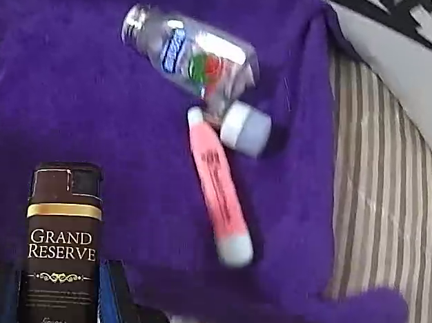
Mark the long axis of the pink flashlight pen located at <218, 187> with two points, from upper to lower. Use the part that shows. <192, 108> and <239, 267>
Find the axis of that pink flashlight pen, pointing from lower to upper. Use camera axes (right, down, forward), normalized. (-0.27, -0.84, 0.48)
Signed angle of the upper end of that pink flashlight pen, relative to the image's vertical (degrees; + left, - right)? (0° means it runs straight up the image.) 16
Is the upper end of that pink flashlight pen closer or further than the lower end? further
